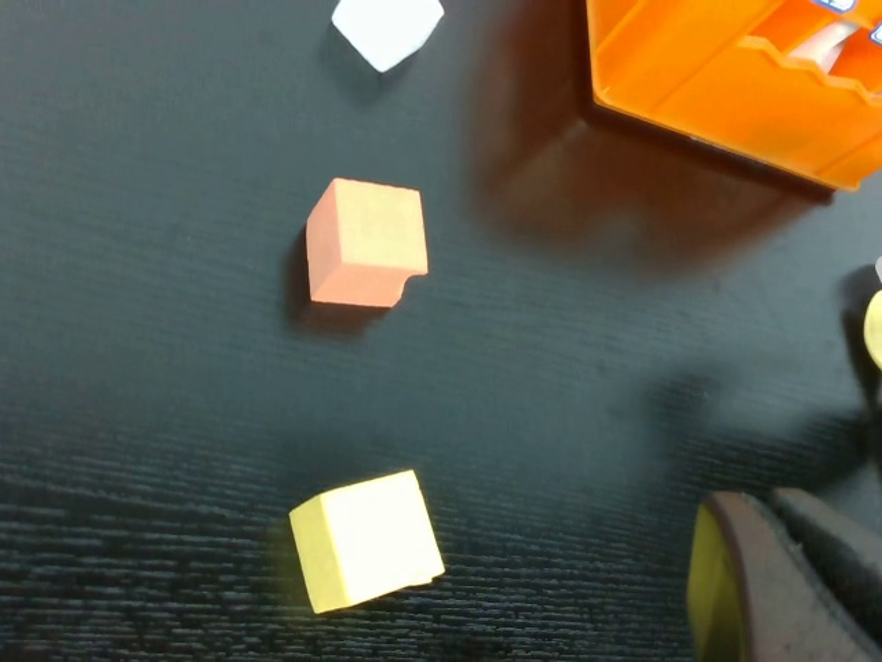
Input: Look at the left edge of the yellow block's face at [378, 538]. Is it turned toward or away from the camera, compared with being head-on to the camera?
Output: toward the camera
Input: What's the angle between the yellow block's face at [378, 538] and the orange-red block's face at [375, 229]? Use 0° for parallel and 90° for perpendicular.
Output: 2°
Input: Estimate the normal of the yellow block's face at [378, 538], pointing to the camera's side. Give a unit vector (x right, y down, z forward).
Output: x=0.46, y=-0.39, z=-0.80
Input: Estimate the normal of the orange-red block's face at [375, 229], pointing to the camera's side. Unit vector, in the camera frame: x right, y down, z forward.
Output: x=0.44, y=-0.38, z=-0.82
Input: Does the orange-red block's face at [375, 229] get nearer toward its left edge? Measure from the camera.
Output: yes
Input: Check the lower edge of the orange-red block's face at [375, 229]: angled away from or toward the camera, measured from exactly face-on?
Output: toward the camera
